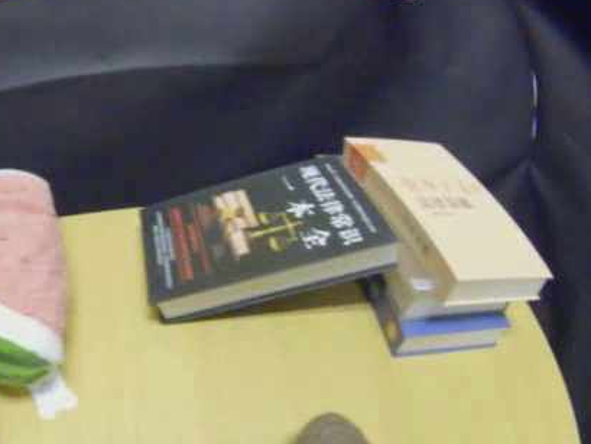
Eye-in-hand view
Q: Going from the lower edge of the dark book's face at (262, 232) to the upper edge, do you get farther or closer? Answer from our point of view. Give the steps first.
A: Normal (right, down, forward): [-0.16, -0.71, -0.69]
Result: Farther
